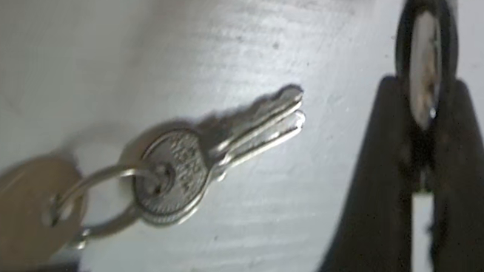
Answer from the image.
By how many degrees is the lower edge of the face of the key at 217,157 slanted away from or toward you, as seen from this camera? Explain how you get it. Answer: Normal (right, down, forward): (0.36, 0.57, -0.74)
Result: 39° away from me
